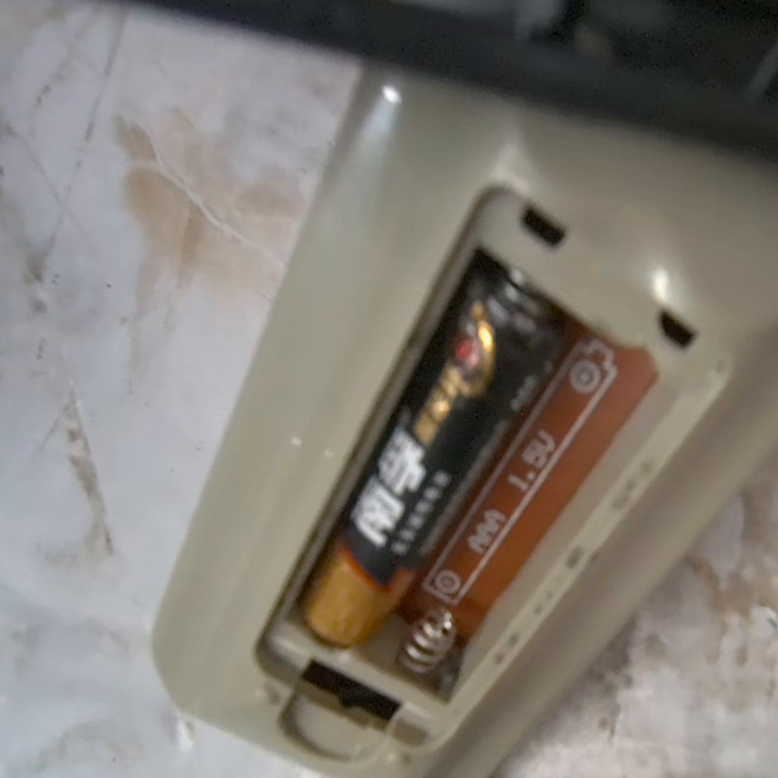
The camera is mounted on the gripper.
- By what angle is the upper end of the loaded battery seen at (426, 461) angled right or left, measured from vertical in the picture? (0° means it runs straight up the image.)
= 29 degrees right.
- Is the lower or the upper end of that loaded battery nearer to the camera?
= The upper end.
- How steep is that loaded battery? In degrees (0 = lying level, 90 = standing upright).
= 19 degrees.
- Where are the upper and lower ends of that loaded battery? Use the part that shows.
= (526, 279) and (326, 642)
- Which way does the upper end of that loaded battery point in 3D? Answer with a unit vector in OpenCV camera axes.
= (0.44, -0.81, -0.40)
